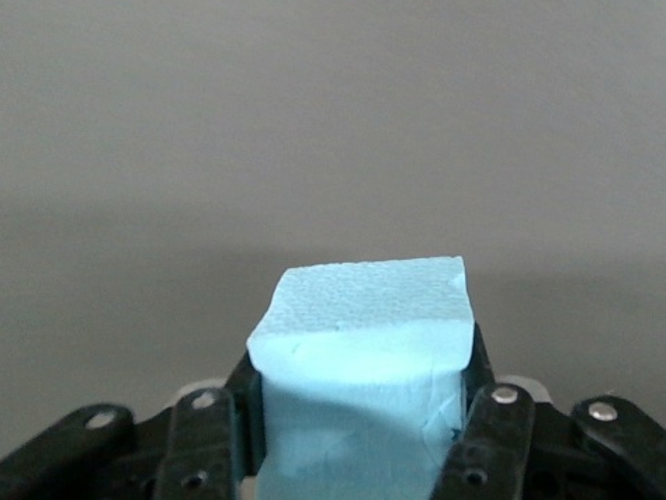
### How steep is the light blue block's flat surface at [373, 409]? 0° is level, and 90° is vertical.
2 deg

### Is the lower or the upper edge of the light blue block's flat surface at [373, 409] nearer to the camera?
Upper

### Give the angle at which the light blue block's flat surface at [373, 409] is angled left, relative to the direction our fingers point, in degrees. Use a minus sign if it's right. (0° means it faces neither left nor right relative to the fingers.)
2

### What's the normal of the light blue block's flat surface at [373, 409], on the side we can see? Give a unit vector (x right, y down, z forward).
[-0.16, 0.21, -0.96]

